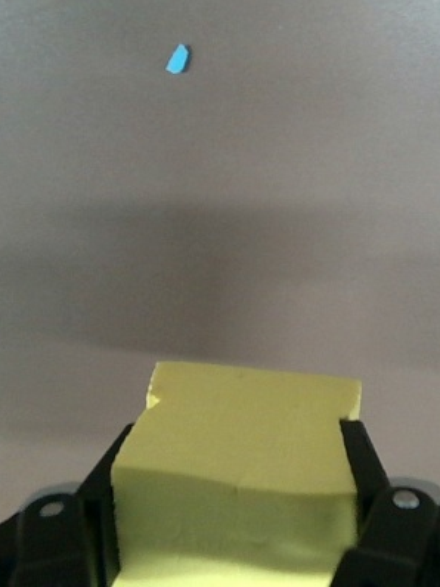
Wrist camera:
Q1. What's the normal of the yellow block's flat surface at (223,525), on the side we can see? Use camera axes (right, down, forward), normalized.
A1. (-0.19, 0.30, -0.94)

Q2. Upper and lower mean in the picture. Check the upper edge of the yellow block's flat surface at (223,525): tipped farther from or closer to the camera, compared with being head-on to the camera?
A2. Closer to the camera

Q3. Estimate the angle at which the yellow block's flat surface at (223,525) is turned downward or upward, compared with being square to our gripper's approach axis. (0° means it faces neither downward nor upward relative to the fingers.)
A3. 5 degrees downward

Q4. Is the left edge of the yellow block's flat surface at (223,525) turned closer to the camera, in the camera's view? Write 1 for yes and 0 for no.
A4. 0

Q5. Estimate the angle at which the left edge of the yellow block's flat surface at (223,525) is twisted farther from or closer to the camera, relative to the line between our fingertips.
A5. 5 degrees farther from the camera

